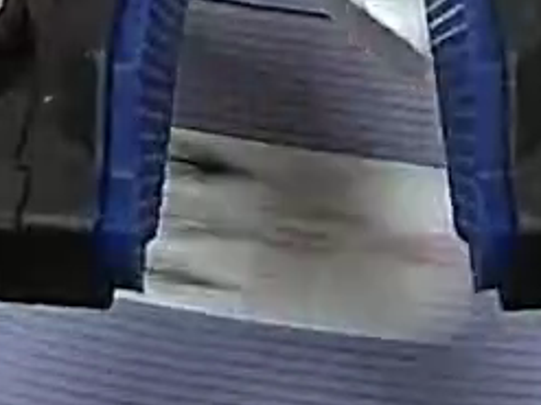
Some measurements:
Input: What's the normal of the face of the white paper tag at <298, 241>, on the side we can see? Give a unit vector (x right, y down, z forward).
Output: (0.04, -0.28, -0.96)
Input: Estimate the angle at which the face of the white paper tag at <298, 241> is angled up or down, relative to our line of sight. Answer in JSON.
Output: {"direction": "up", "degrees": 14}
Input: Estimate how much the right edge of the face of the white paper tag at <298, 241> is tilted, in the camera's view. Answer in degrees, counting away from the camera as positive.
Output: 3
